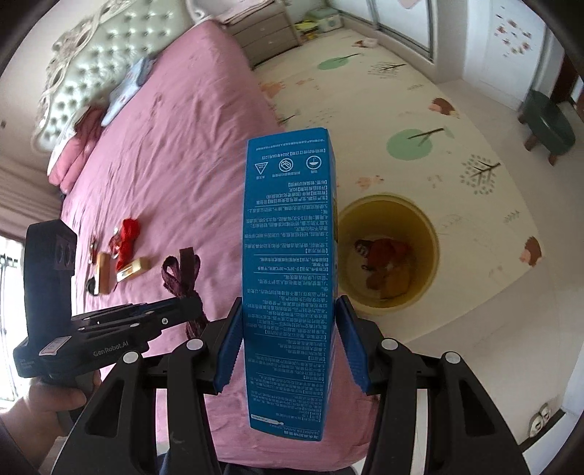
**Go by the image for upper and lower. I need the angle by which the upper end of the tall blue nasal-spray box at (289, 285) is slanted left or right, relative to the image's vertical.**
0 degrees

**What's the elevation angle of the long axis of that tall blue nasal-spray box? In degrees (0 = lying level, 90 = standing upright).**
8 degrees

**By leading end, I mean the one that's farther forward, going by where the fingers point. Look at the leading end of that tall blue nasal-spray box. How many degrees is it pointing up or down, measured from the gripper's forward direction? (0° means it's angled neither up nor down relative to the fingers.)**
up by 71 degrees

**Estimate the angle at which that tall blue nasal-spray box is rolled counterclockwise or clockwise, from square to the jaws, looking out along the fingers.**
0 degrees

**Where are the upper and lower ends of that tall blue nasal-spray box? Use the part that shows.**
(290, 127) and (288, 441)

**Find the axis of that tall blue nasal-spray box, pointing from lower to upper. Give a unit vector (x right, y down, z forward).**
[0.01, -0.99, 0.10]

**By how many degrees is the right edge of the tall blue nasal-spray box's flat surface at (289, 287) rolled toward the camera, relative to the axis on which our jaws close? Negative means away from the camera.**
18

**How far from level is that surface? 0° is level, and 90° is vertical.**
9 degrees

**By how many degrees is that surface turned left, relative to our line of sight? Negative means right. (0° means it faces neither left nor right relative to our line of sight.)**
18

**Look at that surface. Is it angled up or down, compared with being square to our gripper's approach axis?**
up

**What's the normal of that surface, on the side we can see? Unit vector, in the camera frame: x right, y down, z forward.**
[-0.29, -0.10, -0.95]

